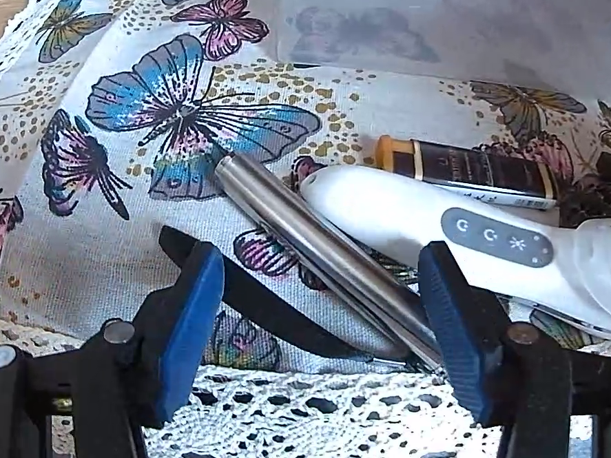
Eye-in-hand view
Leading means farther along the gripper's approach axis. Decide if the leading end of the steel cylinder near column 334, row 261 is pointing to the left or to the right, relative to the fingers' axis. To the left.
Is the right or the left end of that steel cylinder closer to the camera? The right end.
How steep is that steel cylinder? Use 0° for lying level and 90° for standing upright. 1 deg.
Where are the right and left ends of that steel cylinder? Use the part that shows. column 451, row 358 and column 222, row 158
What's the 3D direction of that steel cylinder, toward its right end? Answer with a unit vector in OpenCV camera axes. x=0.72, y=0.65, z=-0.26
